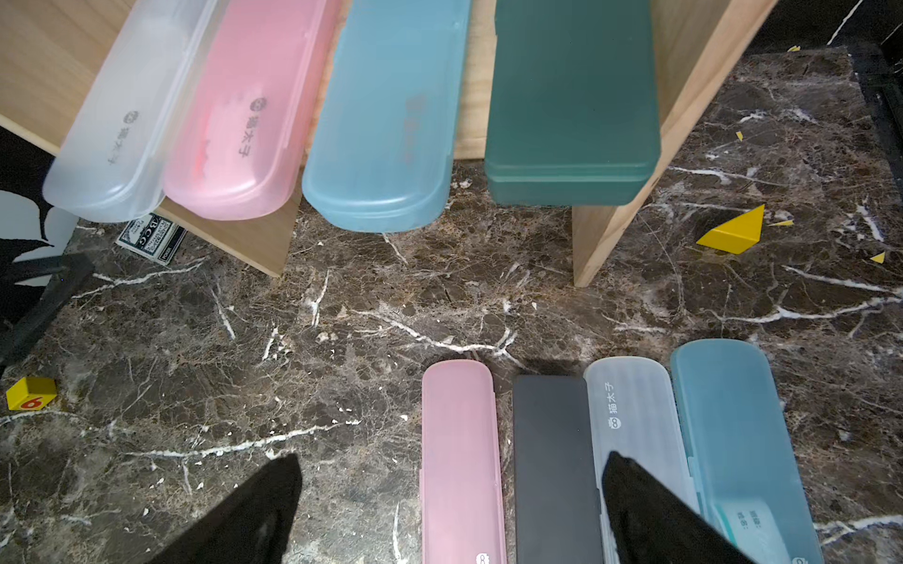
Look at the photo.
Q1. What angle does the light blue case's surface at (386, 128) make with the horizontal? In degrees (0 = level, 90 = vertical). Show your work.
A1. Normal (right, down, forward): [-0.17, -0.34, -0.92]
Up: [-0.16, -0.35, -0.92]
Result: 1 deg

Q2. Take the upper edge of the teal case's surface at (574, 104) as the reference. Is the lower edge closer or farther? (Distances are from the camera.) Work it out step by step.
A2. Normal (right, down, forward): [-0.17, -0.34, -0.93]
Result: Closer

